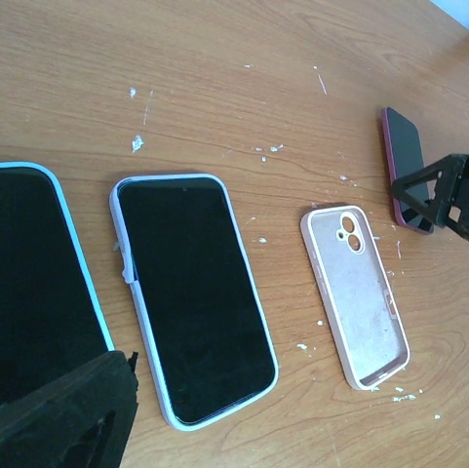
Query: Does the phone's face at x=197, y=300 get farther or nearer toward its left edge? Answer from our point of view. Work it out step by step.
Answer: Normal (right, down, forward): (0.46, -0.28, -0.84)
Result: nearer
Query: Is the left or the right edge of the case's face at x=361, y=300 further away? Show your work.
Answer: Normal (right, down, forward): (0.48, -0.30, -0.82)
Result: the right edge
